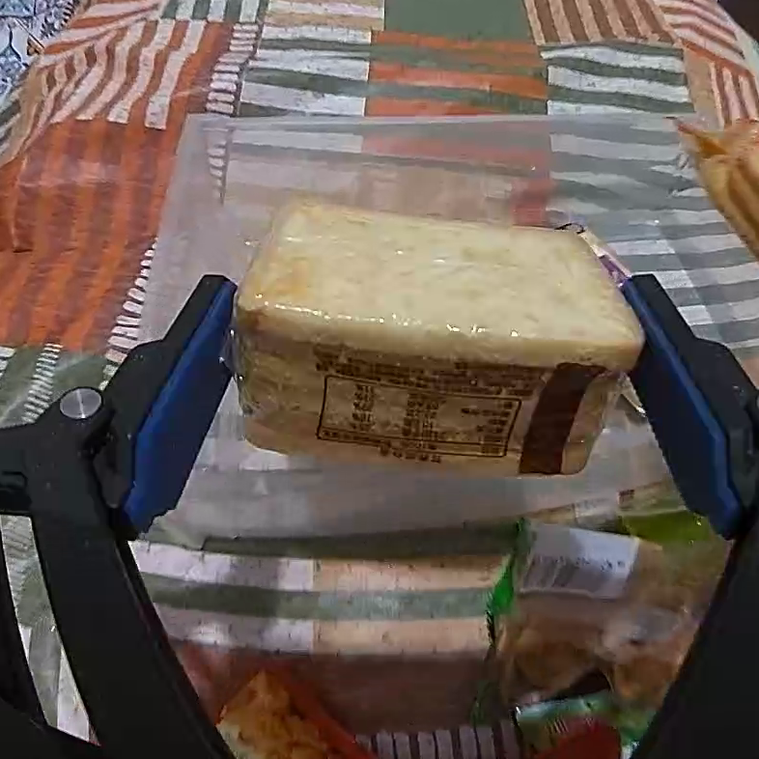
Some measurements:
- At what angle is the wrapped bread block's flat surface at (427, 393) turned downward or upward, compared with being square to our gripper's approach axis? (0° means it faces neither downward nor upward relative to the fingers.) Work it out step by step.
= Normal (right, down, forward): [-0.08, 0.67, -0.73]
Fingers: [0.07, -0.64, 0.77]
Result: Downward by 3 degrees.
